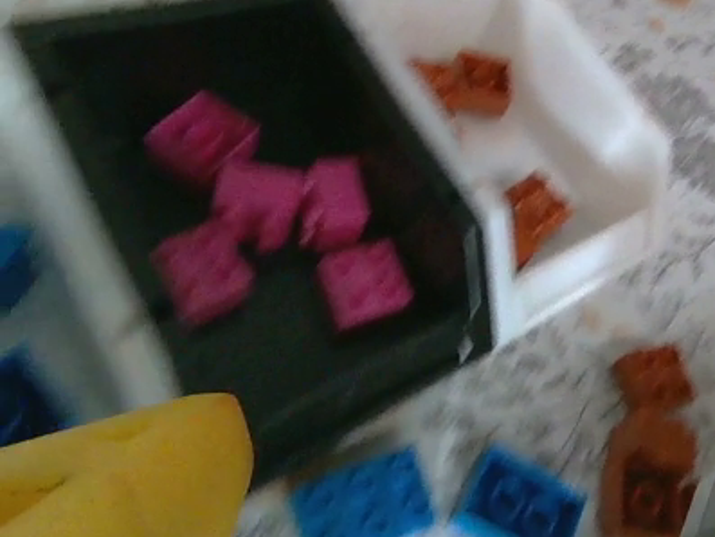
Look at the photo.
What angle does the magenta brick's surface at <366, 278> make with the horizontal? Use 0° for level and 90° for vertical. 5 deg
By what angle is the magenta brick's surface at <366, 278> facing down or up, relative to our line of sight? 21 deg up
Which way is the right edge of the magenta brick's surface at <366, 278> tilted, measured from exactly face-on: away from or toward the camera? Away from the camera
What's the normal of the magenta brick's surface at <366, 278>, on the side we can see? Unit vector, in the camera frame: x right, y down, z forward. [0.15, -0.36, -0.92]
